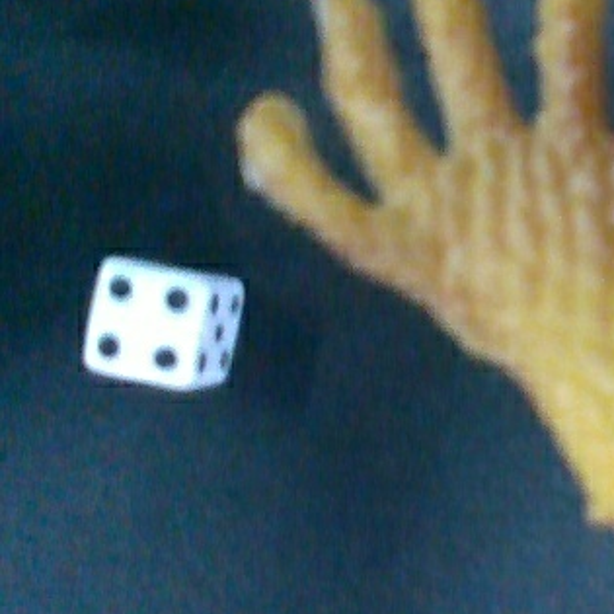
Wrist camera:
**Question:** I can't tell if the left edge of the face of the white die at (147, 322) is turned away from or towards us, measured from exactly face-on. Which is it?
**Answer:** away

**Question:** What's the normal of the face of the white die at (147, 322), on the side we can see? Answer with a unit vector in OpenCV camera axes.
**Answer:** (-0.29, -0.02, -0.96)

